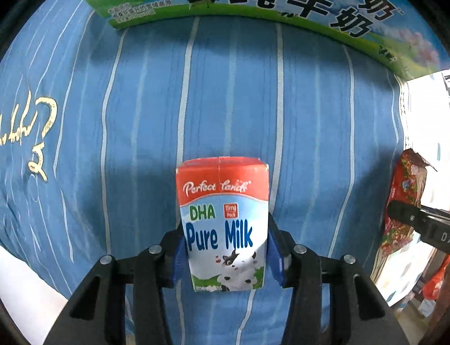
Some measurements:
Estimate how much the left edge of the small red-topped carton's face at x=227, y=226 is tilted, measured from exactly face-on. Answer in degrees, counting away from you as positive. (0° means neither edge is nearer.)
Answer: -2
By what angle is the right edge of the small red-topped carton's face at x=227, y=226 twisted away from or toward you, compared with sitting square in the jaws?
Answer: 0°
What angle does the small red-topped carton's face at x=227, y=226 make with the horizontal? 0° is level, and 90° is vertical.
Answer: 3°
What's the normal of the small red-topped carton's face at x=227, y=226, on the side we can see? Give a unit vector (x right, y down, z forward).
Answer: x=0.01, y=0.06, z=-1.00
